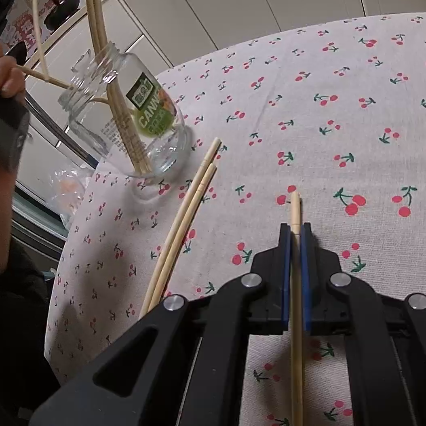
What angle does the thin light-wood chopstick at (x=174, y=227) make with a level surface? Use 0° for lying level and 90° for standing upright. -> 1°.
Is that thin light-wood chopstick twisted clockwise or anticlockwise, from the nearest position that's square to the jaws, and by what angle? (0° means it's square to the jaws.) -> 23° clockwise.
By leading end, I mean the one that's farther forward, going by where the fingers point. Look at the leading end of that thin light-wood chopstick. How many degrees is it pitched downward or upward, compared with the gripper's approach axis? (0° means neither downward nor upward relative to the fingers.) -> 48° up.
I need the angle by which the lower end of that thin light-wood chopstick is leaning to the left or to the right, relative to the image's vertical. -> 23° left.
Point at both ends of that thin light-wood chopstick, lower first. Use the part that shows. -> (x=141, y=319) and (x=218, y=138)
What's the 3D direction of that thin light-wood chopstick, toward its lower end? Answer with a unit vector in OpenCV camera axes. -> x=-0.40, y=0.90, z=-0.17
